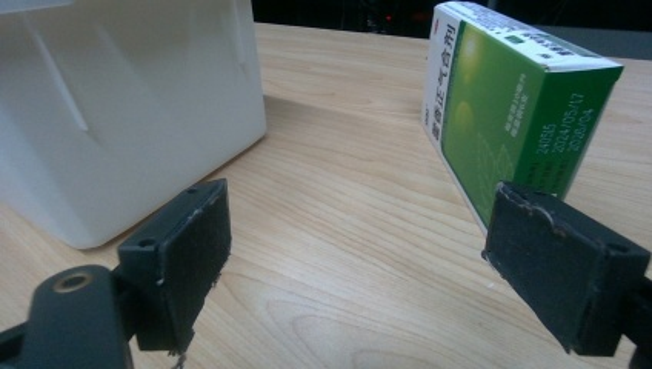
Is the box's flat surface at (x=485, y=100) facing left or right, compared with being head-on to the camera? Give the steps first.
Normal (right, down, forward): x=-1.00, y=0.06, z=0.00
Result: left
